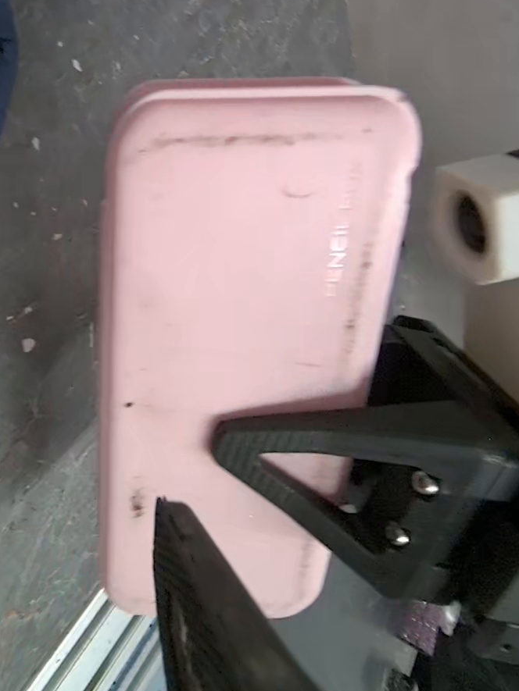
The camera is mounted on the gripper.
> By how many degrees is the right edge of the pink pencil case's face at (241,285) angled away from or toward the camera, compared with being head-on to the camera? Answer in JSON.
{"direction": "away", "degrees": 15}
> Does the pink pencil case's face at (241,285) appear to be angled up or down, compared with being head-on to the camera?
Down.
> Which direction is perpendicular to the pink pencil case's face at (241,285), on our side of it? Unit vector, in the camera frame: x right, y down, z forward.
[0.25, 0.47, -0.84]
